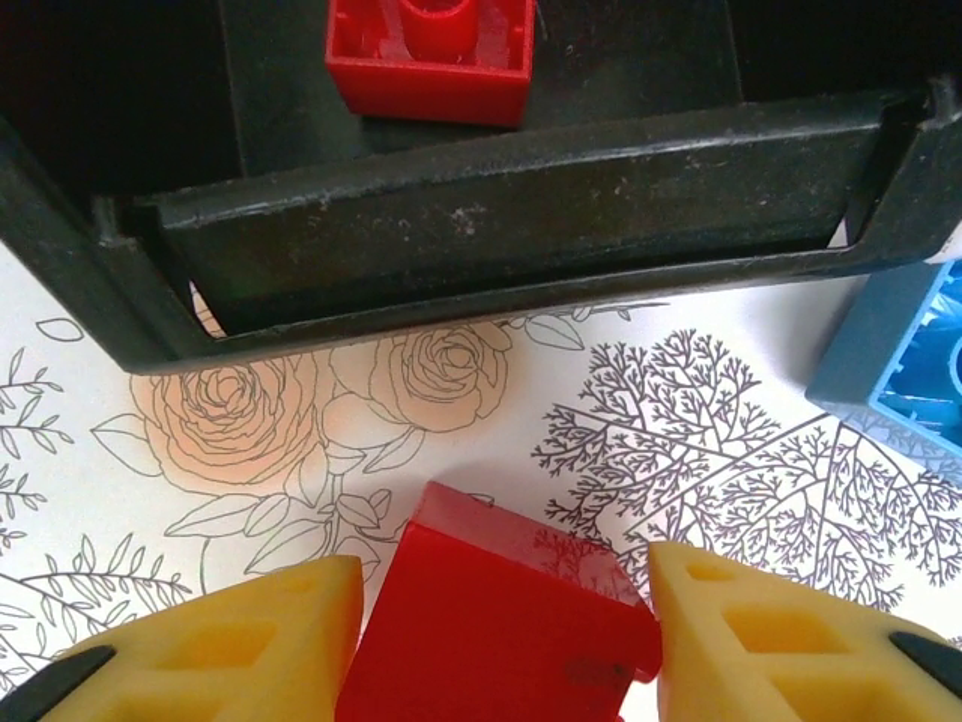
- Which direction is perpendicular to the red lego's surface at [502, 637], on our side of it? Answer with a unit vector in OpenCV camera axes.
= x=0.00, y=0.02, z=-1.00
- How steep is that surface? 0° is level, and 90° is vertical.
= 0 degrees
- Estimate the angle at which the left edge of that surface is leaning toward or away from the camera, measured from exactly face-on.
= 2 degrees toward the camera
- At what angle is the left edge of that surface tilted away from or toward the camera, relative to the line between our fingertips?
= 1 degree toward the camera
